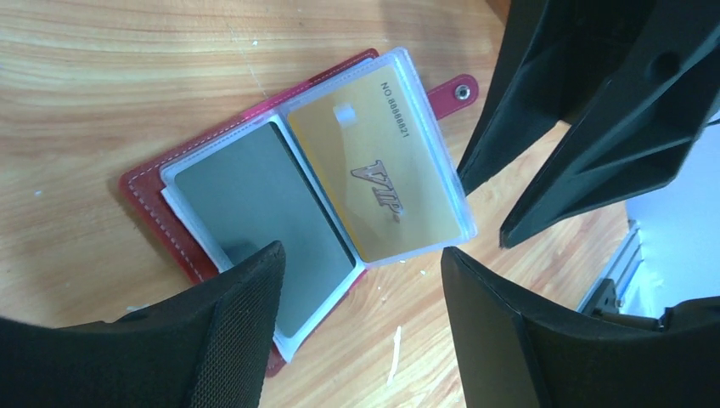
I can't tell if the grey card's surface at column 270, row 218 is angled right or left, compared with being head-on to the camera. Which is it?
right
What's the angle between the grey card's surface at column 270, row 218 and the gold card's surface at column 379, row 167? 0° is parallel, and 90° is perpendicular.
73°
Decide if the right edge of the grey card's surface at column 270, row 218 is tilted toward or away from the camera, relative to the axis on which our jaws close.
away
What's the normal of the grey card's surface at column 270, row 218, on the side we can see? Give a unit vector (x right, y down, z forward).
[0.68, -0.09, -0.73]
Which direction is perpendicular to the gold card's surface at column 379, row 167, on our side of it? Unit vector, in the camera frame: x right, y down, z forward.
[-0.37, 0.44, -0.82]
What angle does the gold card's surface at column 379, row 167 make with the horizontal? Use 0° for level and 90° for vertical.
70°
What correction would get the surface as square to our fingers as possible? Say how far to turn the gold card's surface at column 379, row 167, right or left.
turn it 22° right
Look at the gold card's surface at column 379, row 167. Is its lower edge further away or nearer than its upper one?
further away
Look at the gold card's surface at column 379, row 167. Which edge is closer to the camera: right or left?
right
